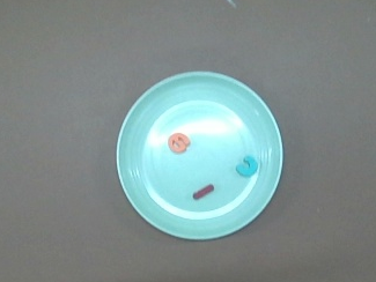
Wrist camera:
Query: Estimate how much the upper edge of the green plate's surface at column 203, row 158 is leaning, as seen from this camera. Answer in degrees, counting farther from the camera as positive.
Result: 3
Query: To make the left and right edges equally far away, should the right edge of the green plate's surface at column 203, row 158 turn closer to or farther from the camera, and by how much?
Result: turn it closer to the camera by 2°
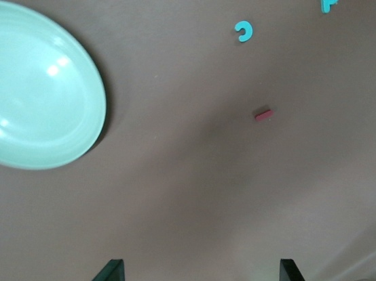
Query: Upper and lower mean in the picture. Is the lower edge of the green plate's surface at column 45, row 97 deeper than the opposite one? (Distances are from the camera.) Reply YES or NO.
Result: YES
